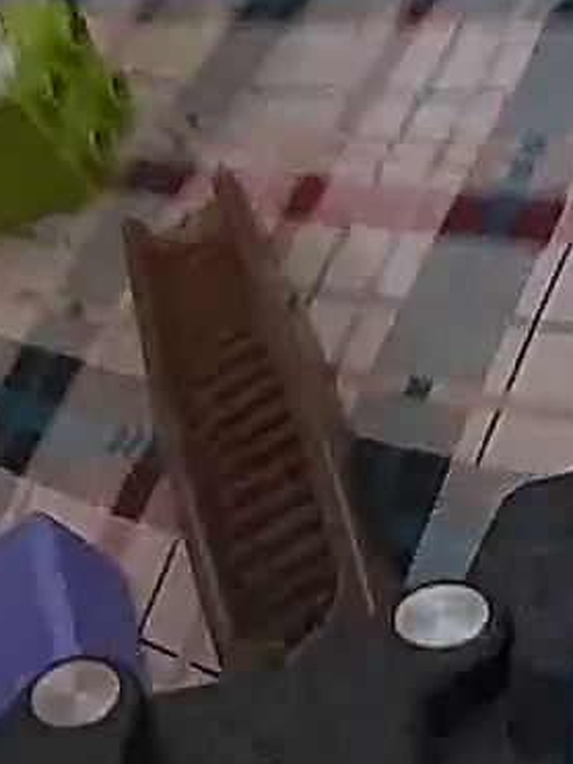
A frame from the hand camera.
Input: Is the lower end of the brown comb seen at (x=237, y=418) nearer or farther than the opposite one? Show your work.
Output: Ends: lower (x=304, y=653); upper (x=188, y=179)
Axis, upper to lower (right, down, forward): x=0.19, y=0.70, z=-0.69
Result: Nearer
